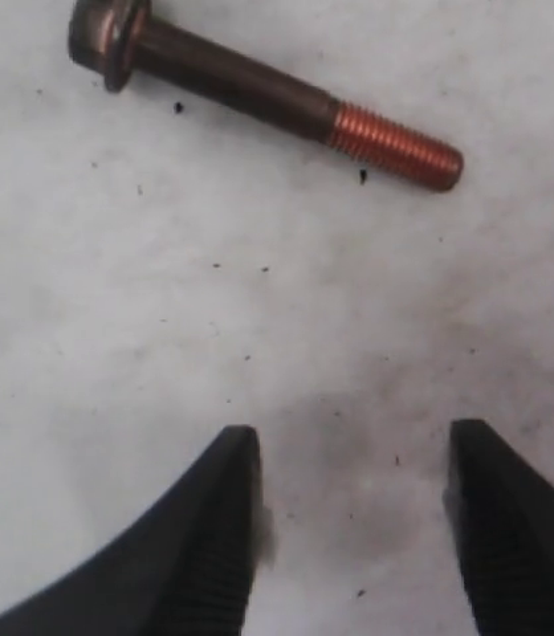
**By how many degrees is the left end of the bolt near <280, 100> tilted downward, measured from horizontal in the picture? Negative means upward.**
-22

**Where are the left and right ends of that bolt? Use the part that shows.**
<73, 14> and <460, 174>

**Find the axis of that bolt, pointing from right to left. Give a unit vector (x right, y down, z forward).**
x=-0.94, y=-0.31, z=-0.13

